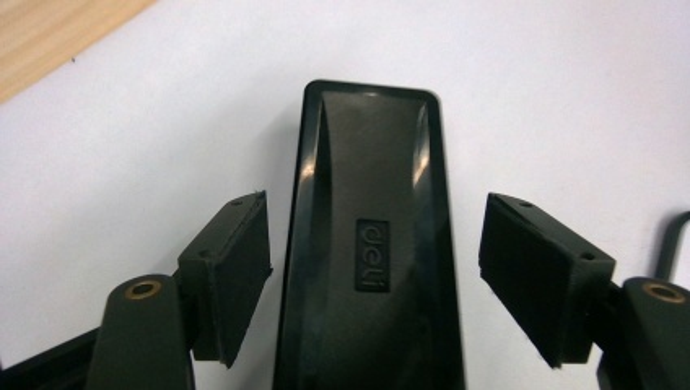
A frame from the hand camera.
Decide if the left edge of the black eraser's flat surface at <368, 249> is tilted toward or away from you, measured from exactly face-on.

Toward

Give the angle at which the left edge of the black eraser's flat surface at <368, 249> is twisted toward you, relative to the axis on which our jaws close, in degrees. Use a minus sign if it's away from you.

6

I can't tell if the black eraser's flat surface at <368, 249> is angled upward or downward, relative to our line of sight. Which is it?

Up

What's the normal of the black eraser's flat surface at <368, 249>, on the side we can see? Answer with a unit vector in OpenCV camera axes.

(0.11, -0.37, -0.92)

